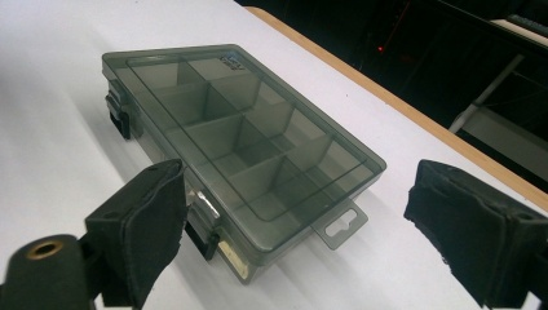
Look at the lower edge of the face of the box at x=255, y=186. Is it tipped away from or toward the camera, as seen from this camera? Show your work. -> Normal (right, down, forward): [0.32, -0.74, -0.60]
Result: Toward.
